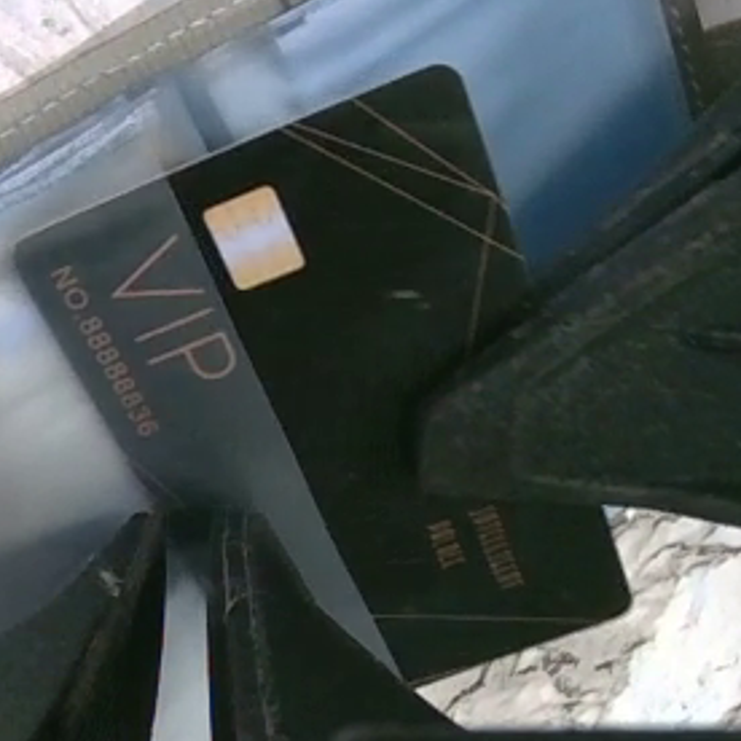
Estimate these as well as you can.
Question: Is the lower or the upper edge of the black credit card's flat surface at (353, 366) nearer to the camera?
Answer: The upper edge

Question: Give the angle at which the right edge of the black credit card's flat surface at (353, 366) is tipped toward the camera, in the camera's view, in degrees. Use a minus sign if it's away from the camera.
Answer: -8

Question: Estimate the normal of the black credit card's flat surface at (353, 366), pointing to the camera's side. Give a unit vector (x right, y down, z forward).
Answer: (0.14, 0.37, -0.92)

